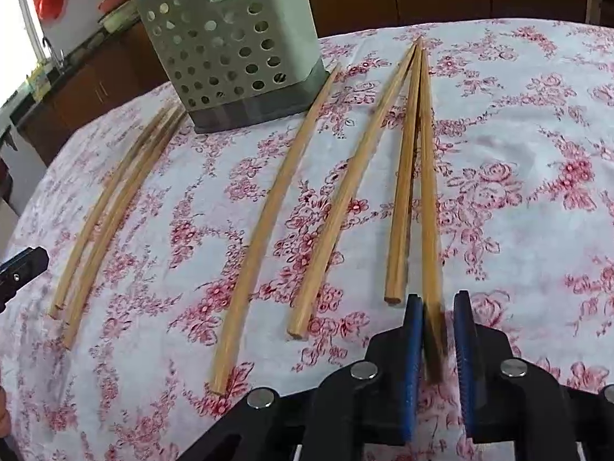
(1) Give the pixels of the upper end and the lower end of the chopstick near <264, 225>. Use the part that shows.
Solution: <339, 66> and <218, 394>
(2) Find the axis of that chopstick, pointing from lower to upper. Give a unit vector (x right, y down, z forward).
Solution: x=0.25, y=-0.81, z=0.53
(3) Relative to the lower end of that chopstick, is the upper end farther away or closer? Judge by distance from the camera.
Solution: Farther away
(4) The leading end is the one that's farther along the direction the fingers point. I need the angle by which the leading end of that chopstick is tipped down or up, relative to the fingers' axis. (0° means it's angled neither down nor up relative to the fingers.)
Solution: Up by 38°
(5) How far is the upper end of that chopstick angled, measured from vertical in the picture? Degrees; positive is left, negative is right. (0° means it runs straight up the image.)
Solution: -20
